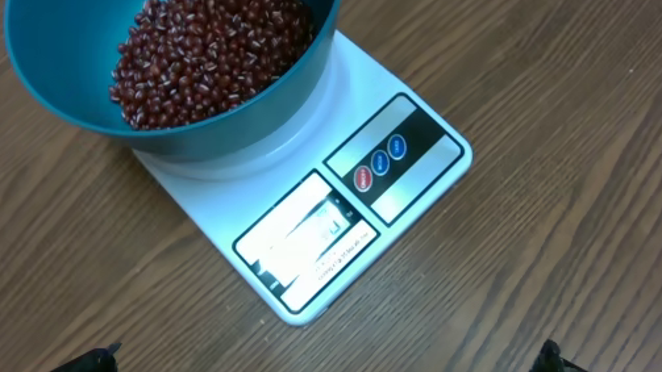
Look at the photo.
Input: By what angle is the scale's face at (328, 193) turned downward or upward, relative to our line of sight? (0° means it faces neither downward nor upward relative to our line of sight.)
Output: 17° up
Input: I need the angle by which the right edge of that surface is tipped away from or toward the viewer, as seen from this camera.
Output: 2° toward
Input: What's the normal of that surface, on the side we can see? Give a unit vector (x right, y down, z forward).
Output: [-0.03, -0.31, -0.95]
